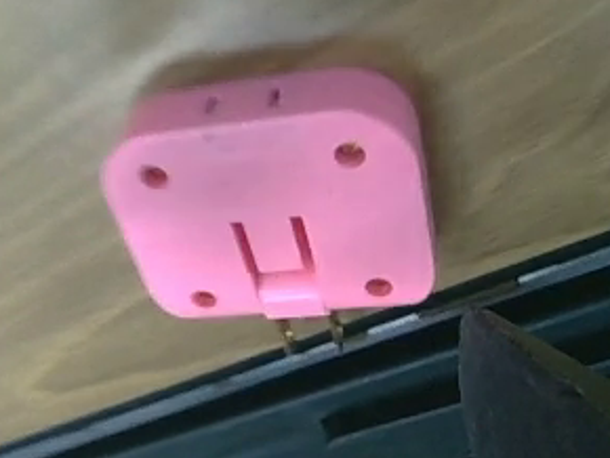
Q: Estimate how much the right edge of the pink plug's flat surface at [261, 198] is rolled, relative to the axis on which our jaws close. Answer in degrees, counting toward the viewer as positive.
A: 9
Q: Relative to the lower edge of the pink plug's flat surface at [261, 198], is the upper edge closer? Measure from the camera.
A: Yes
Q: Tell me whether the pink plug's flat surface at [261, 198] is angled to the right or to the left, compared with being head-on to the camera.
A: Left
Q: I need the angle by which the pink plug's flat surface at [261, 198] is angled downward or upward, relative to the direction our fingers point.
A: Up by 8°
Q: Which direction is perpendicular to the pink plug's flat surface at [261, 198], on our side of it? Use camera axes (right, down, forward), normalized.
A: (-0.10, 0.66, -0.74)
